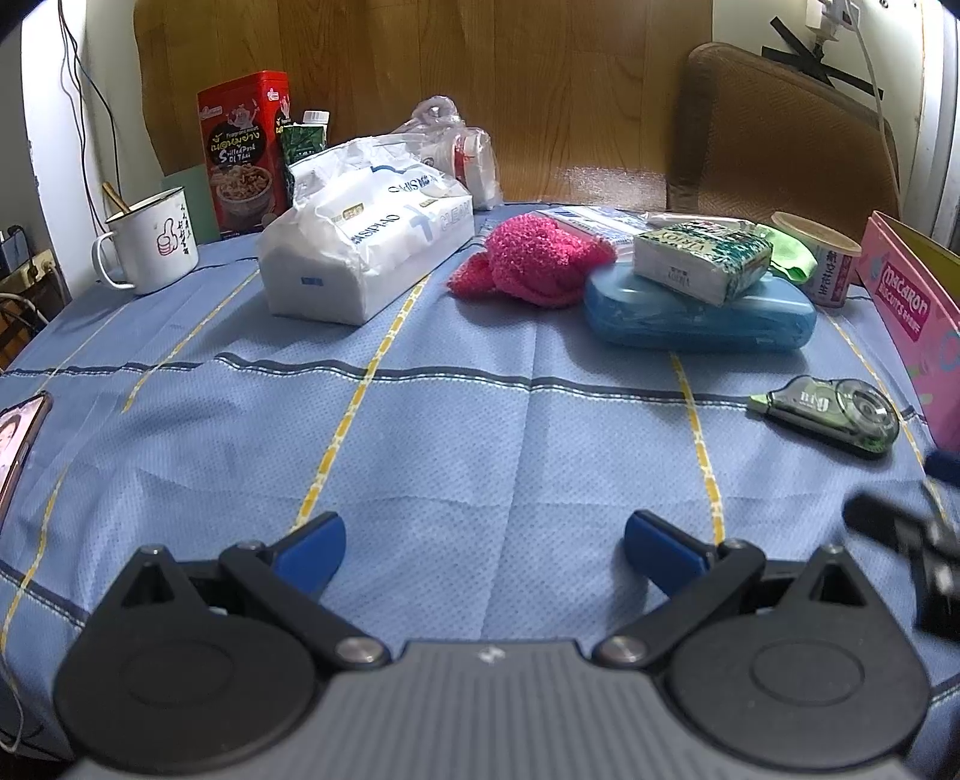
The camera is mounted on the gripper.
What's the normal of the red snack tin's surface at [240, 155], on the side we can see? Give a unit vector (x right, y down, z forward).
[0.07, 0.61, -0.79]

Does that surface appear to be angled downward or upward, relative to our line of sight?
downward

